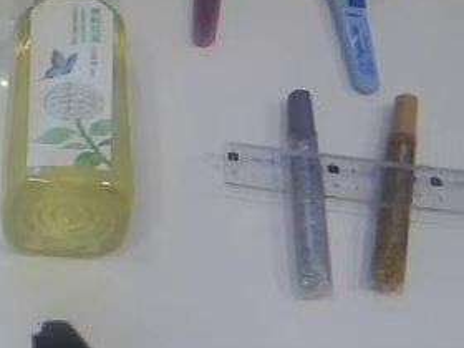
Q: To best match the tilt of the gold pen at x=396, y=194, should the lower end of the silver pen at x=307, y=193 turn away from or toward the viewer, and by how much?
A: turn it toward the viewer by 3 deg
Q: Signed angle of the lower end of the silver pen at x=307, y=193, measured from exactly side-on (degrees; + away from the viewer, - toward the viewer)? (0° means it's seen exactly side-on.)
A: -38
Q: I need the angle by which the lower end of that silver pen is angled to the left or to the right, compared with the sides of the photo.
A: to the right by 5 deg
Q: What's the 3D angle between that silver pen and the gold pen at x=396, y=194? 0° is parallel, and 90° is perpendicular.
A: 12 deg
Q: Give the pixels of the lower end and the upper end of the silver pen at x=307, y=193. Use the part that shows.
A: x=317, y=299 and x=298, y=90
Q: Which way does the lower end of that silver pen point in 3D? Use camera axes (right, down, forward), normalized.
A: (0.01, 0.78, -0.63)
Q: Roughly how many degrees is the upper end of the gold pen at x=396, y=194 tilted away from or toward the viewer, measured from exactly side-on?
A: away from the viewer by 42 deg
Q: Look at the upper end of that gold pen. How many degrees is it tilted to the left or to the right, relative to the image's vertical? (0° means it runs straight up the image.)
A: to the right by 6 deg
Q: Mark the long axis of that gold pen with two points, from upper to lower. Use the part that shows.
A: x=407, y=95 and x=386, y=292
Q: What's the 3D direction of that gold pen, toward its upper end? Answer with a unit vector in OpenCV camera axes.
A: (0.18, -0.74, 0.65)
